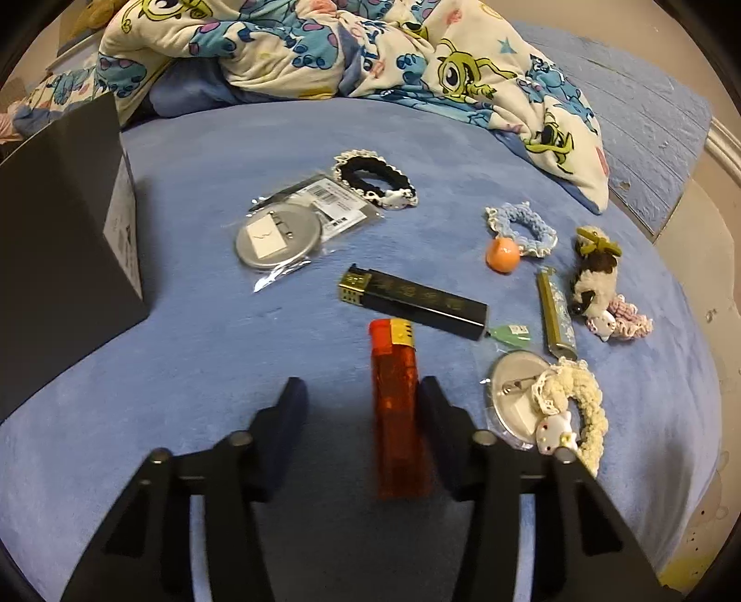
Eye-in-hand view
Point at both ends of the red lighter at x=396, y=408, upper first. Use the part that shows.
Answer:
x=387, y=318 and x=404, y=498
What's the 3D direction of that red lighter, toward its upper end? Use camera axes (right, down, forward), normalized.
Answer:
[-0.07, -0.82, 0.56]
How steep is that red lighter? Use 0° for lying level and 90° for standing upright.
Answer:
4 degrees
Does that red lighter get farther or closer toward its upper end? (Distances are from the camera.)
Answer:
Farther
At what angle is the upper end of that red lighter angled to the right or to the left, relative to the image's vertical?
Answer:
Left by 5 degrees
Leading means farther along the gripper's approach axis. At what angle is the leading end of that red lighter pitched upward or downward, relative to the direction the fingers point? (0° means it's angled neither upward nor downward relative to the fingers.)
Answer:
Up by 42 degrees
